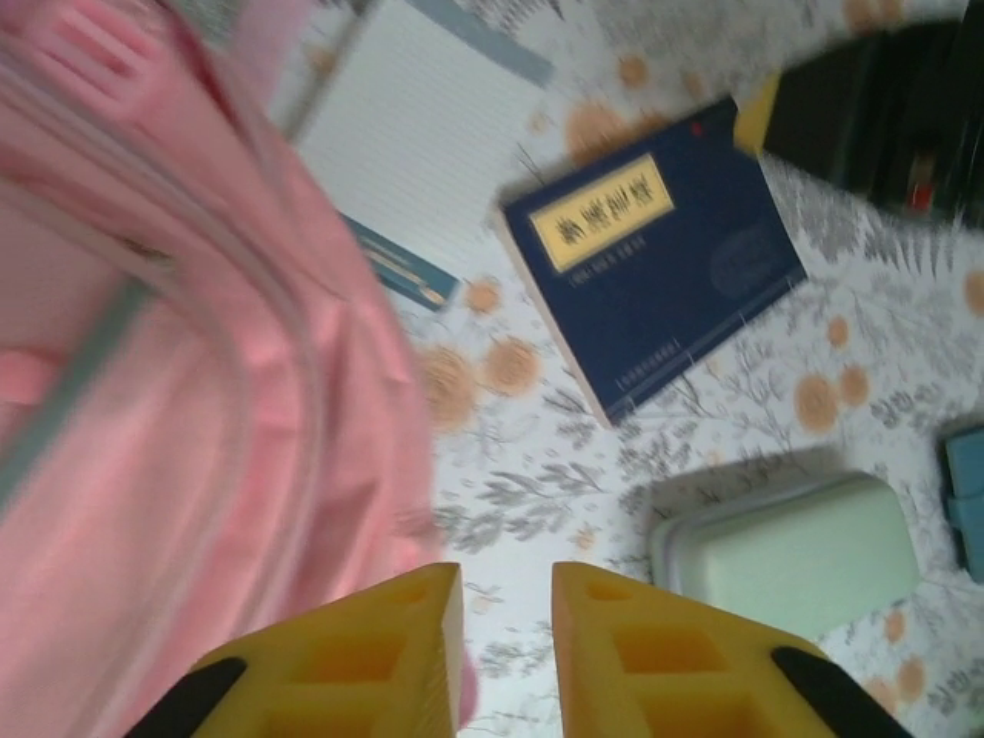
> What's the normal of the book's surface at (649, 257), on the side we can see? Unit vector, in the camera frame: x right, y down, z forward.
(0.39, -0.09, -0.92)
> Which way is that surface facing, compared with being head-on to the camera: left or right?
Right.
